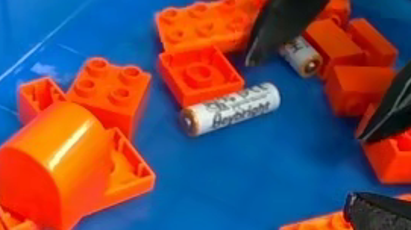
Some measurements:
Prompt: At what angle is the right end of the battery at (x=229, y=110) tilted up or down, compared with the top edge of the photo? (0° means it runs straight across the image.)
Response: up by 18 degrees

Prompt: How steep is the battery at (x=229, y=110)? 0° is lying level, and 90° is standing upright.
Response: 2 degrees

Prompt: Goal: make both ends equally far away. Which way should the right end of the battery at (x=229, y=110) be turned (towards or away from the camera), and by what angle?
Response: turn it towards the camera by 35 degrees

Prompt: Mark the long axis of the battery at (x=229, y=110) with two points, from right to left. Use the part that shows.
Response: (x=279, y=94) and (x=181, y=125)

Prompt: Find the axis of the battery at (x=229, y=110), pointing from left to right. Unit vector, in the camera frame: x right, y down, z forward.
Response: [0.80, -0.25, 0.54]

